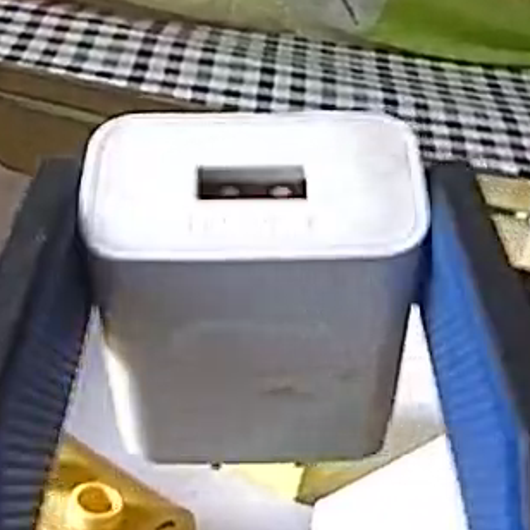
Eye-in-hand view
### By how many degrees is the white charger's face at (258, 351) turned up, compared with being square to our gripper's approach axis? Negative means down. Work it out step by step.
Normal (right, down, forward): x=0.03, y=0.79, z=-0.61
Fingers: x=-0.02, y=-0.56, z=0.83
Result: -18

